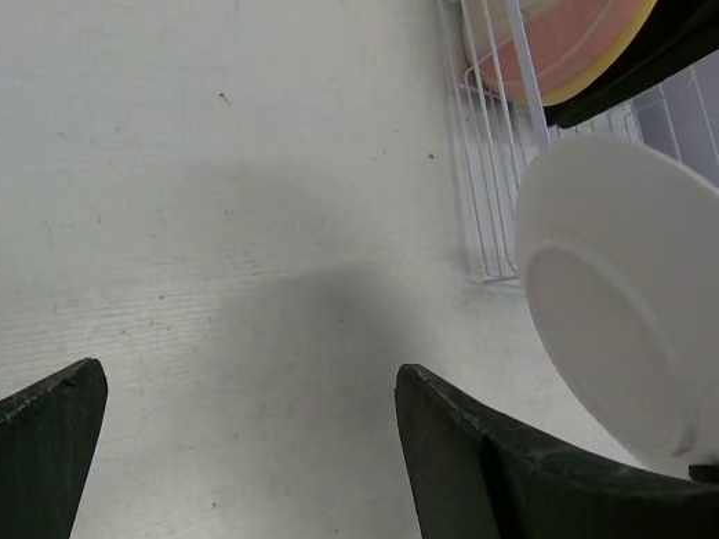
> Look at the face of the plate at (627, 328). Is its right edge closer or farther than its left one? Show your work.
Normal (right, down, forward): x=-0.87, y=0.38, z=-0.30
Result: closer
